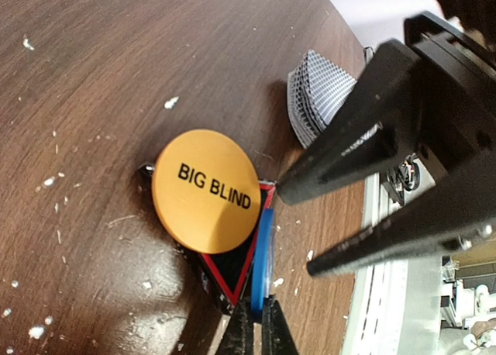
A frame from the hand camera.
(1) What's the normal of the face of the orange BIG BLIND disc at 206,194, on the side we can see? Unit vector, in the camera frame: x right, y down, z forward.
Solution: x=0.66, y=-0.20, z=-0.72
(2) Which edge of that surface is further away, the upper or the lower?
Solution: the upper edge
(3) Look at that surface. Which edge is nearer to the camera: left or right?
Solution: the left edge
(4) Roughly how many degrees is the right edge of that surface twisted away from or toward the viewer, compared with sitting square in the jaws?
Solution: 44 deg away from the viewer
